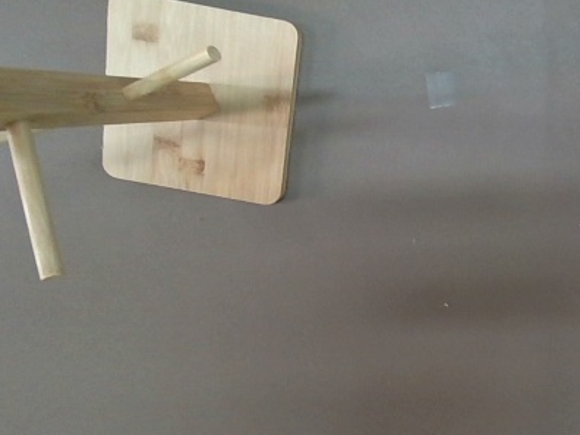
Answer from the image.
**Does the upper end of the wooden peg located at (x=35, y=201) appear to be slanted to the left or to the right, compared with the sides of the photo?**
left

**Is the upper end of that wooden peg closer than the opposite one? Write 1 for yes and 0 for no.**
0

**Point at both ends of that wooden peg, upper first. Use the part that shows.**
(x=15, y=122) and (x=53, y=277)

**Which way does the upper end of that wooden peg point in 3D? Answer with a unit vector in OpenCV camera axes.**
[-0.22, -0.97, 0.11]

